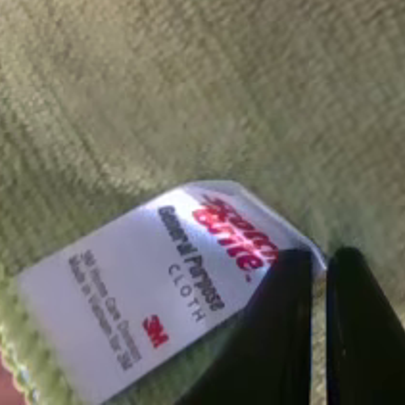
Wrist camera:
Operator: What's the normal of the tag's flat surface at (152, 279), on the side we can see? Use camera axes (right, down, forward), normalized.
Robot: x=-0.39, y=0.40, z=-0.83
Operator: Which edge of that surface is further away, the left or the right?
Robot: The left edge.
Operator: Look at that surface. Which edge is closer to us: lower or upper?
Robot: The upper edge.
